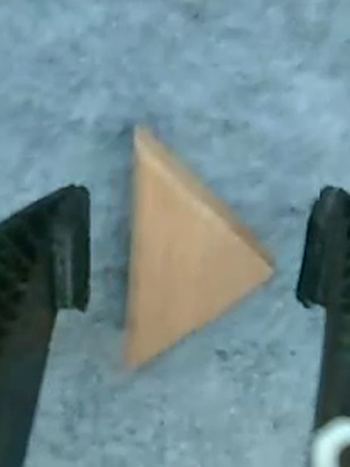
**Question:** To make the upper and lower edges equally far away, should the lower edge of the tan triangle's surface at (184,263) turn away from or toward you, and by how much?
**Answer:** Turn it toward me by 37°.

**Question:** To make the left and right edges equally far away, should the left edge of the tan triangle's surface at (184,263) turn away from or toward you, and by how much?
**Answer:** 0°.

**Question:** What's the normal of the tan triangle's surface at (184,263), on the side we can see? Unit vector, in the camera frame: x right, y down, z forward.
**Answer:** (0.00, 0.57, -0.82)

